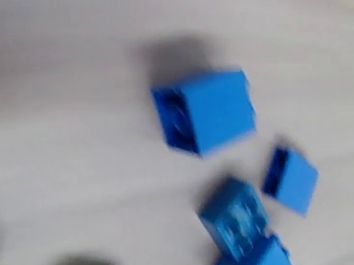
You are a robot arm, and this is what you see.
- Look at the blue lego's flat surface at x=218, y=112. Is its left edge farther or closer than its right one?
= Closer.
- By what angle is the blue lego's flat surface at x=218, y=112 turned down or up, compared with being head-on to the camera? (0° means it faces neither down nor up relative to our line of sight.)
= 2 deg down.
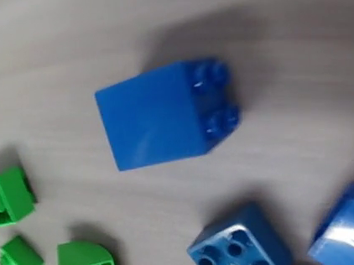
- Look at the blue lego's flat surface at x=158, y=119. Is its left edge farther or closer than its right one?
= Farther.
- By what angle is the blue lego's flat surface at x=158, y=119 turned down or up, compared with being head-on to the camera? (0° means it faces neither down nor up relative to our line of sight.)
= 14 deg down.
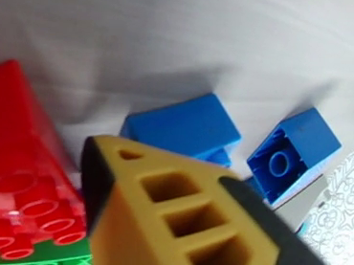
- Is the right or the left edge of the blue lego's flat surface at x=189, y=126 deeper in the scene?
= The right edge.
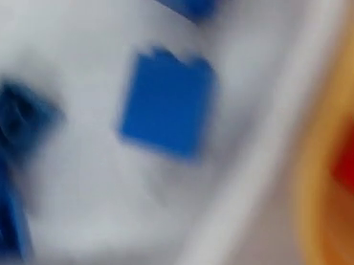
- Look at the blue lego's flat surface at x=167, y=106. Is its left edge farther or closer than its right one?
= Farther.
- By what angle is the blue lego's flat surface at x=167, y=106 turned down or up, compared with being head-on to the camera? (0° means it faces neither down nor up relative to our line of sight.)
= 9 deg up.
